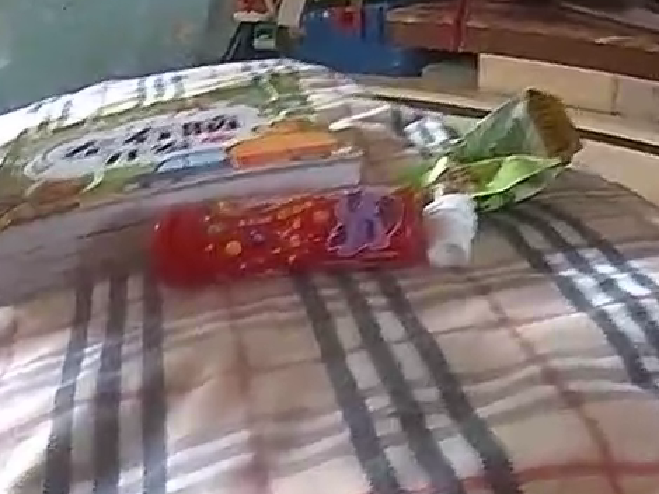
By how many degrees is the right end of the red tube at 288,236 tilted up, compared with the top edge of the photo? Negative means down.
6
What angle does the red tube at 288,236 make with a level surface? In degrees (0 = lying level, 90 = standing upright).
2 degrees
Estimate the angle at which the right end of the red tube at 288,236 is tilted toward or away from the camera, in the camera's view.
toward by 8 degrees
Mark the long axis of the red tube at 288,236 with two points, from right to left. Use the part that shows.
429,225 and 149,256
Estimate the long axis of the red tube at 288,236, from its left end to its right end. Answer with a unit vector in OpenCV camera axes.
(0.99, -0.08, -0.09)
